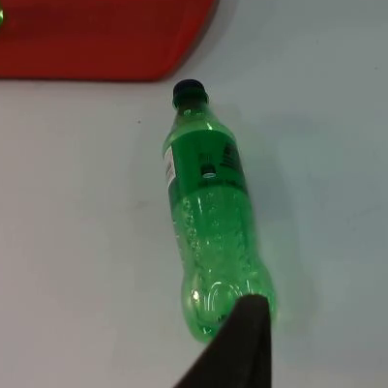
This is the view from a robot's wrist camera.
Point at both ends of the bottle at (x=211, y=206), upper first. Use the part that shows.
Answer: (x=189, y=80) and (x=233, y=336)
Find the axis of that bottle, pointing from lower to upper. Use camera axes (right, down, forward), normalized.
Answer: (-0.11, -0.72, 0.69)
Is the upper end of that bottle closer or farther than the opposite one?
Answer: Farther
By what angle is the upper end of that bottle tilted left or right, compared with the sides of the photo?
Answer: 10 degrees left
